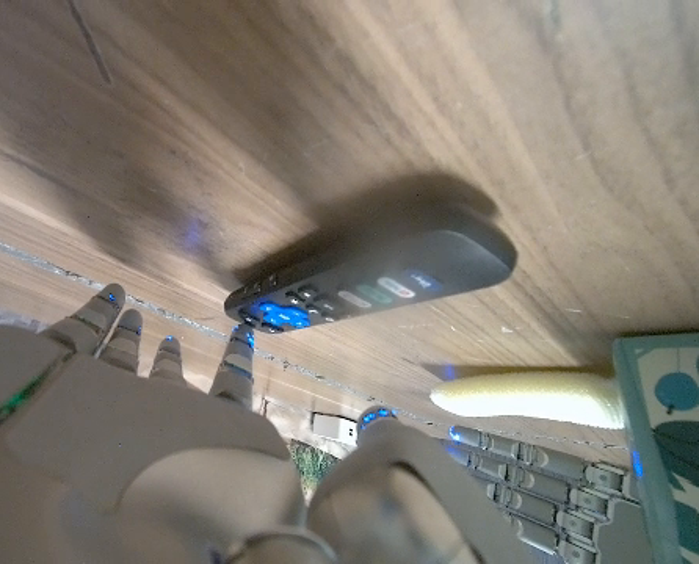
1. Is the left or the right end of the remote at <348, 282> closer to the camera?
the right end
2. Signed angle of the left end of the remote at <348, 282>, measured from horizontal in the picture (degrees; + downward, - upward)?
17
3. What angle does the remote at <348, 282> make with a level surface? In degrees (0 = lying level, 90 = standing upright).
0 deg
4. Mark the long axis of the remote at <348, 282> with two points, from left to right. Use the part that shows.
<227, 319> and <510, 233>
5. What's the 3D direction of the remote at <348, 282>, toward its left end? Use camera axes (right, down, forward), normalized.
[-0.76, 0.23, 0.61]
